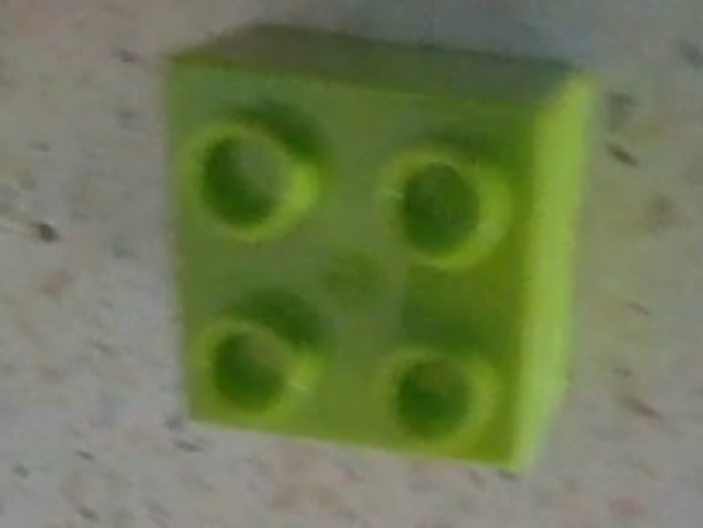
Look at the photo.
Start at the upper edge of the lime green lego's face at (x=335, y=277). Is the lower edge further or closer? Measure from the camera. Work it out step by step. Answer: Normal (right, down, forward): [-0.28, 0.26, -0.92]
Result: further
